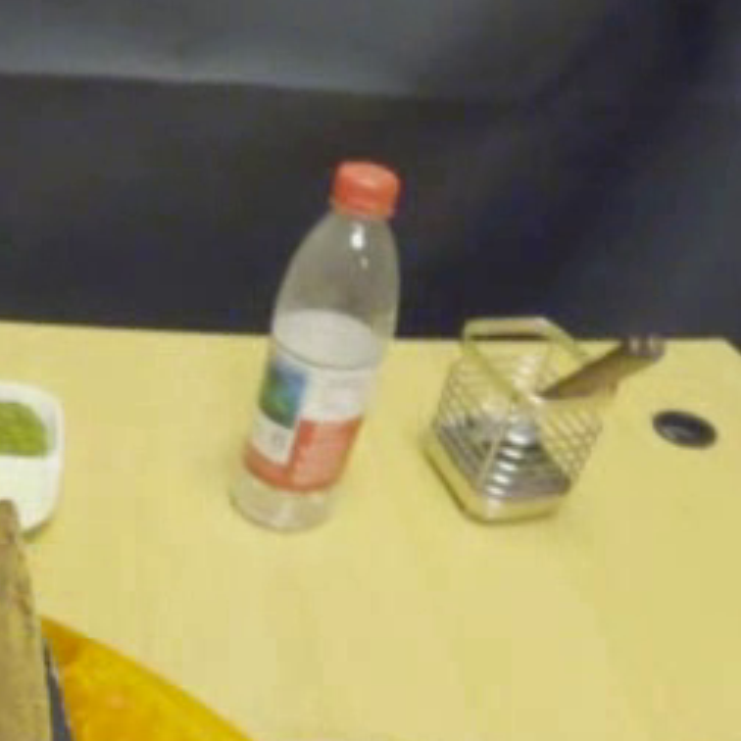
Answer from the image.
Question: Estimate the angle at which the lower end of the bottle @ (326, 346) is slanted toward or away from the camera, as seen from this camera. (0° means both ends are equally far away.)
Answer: 20 deg away

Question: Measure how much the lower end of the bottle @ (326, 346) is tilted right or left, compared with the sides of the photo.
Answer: 14 deg left

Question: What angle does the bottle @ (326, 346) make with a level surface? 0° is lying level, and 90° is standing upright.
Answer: 81 deg

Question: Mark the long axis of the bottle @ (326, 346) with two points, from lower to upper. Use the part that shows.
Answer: (273, 528) and (367, 162)

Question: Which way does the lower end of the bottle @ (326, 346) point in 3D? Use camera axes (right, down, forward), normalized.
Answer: [-0.22, 0.91, 0.34]

